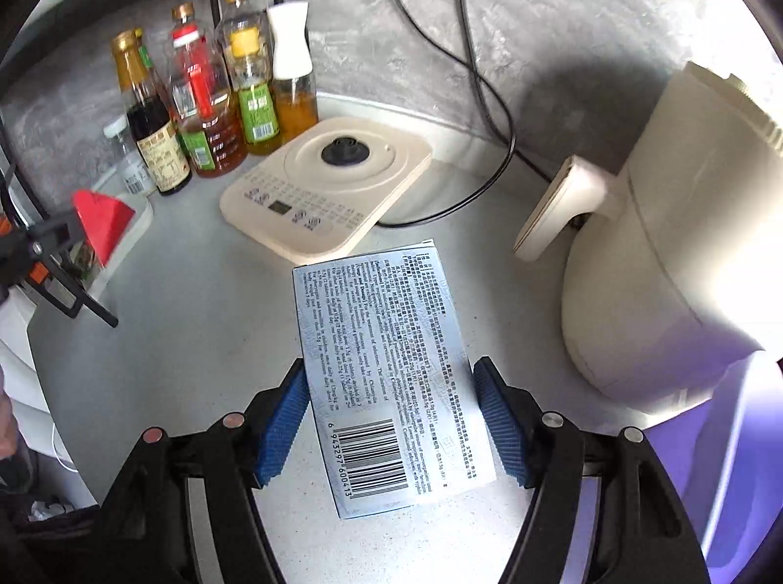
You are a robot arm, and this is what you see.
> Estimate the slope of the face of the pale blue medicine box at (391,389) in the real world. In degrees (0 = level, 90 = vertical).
8°
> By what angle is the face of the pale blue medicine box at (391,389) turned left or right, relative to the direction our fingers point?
Right by 6°
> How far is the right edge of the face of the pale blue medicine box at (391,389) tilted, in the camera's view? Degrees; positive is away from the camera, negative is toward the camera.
5
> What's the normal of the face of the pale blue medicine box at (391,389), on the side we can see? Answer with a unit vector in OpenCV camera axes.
(0.09, -0.39, -0.92)
